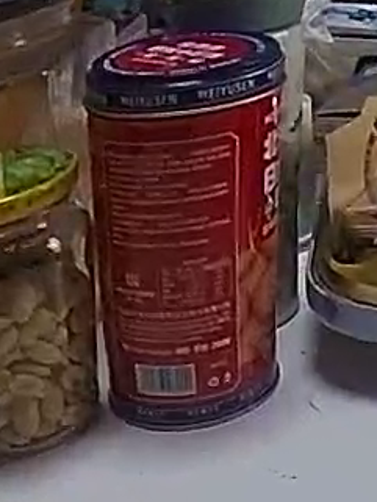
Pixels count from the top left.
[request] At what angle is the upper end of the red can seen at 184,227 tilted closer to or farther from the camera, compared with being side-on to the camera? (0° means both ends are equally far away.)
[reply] 23 degrees closer
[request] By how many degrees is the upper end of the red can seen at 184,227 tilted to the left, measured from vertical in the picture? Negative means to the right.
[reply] 0
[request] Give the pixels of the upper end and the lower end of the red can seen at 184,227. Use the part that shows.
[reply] 191,29 and 188,428
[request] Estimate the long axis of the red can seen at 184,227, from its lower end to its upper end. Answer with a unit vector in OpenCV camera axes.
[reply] x=-0.05, y=-0.91, z=-0.40
